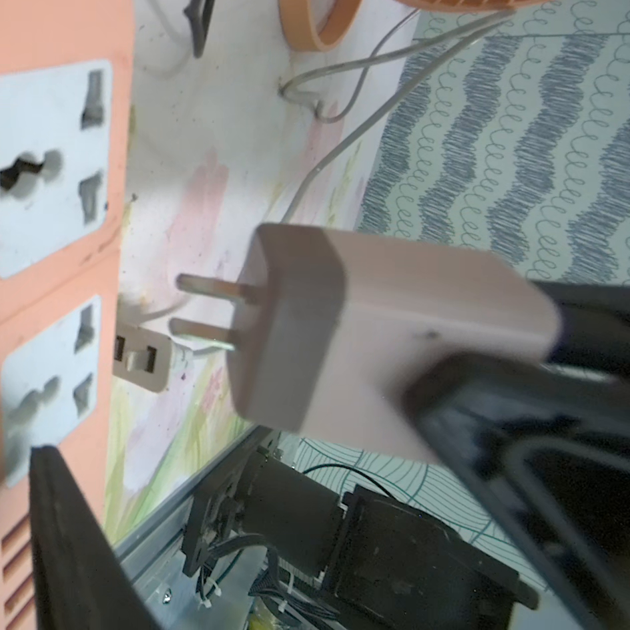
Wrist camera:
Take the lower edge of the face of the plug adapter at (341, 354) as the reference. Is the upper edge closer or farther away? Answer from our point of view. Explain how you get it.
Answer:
Normal (right, down, forward): [0.16, 0.55, -0.82]
Result: closer
